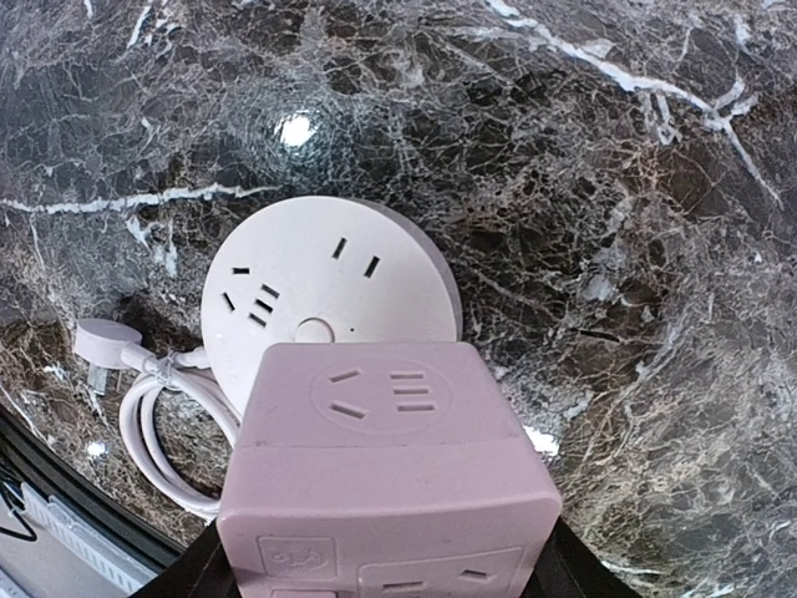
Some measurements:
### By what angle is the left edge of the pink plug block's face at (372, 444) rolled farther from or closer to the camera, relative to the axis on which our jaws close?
Closer by 3 deg

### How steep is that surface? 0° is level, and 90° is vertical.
78 deg

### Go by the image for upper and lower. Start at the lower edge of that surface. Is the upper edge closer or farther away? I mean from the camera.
Farther away

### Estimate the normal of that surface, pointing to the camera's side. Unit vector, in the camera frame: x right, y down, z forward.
[0.06, -0.91, -0.40]

